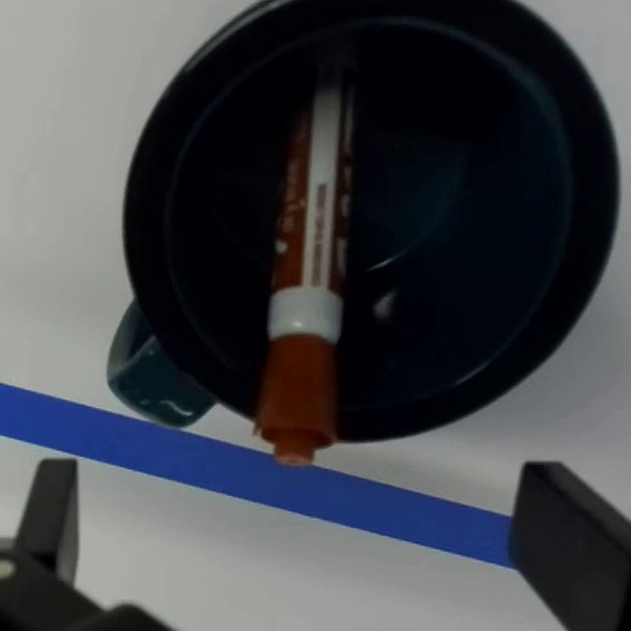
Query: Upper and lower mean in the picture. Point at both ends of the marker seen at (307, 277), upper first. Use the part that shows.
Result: (327, 74) and (290, 465)
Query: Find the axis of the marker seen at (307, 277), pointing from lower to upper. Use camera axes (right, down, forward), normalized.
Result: (0.07, -0.90, 0.43)
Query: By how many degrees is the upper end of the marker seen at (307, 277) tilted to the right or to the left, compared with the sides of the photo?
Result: To the right by 5°
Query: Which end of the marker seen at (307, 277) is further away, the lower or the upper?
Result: The upper end
